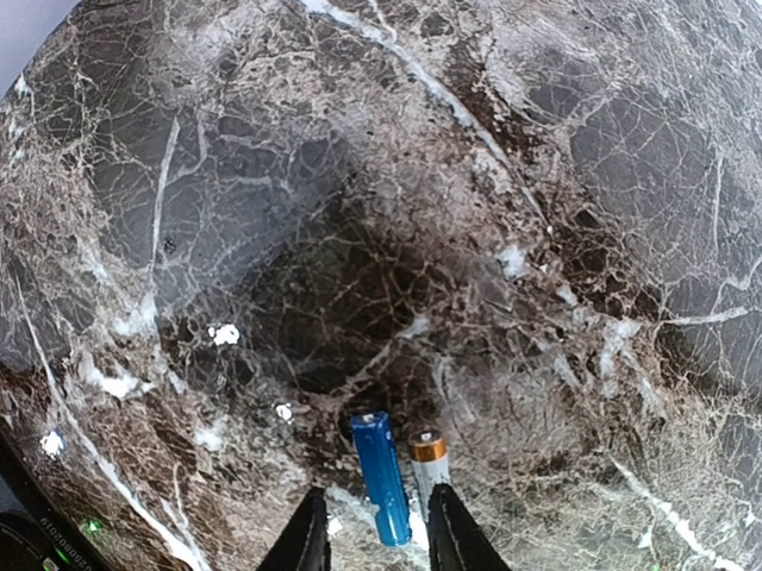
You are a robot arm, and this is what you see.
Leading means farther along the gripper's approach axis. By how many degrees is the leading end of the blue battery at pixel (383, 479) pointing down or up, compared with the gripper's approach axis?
70° up.

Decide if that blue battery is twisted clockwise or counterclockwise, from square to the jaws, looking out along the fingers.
Counterclockwise.

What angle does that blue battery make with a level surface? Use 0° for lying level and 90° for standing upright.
1°.

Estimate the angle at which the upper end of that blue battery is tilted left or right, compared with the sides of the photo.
13° left.

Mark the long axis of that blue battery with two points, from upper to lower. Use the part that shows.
(368, 413) and (398, 545)

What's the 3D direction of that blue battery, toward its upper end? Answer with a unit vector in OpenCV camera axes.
[-0.20, -0.98, -0.06]

